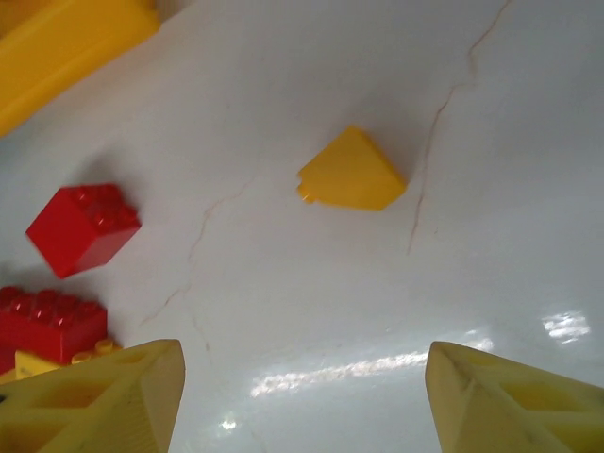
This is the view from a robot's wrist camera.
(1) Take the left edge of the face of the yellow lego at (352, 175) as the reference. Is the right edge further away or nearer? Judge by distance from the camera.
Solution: nearer
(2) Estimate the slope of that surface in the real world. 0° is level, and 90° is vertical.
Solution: 3°
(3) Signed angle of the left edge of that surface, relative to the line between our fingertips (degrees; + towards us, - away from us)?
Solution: -19
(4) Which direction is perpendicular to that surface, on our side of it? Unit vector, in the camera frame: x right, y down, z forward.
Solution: x=-0.33, y=0.18, z=-0.93
